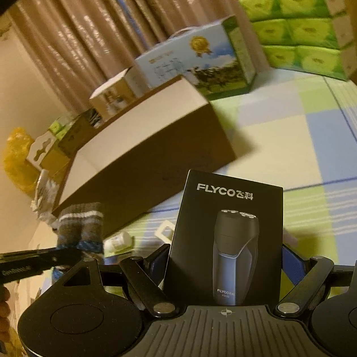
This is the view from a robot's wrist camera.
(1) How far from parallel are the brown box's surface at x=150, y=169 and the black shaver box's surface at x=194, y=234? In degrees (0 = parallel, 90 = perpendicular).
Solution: 69 deg
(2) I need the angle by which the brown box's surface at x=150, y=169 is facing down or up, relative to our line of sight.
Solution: 34 deg down
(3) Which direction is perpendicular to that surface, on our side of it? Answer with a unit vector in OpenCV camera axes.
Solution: x=0.18, y=0.60, z=-0.78
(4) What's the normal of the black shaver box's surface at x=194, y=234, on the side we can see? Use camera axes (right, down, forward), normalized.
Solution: x=-0.08, y=-0.51, z=-0.86
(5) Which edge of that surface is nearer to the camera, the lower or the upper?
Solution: the lower edge
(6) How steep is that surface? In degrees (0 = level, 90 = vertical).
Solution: 30 deg
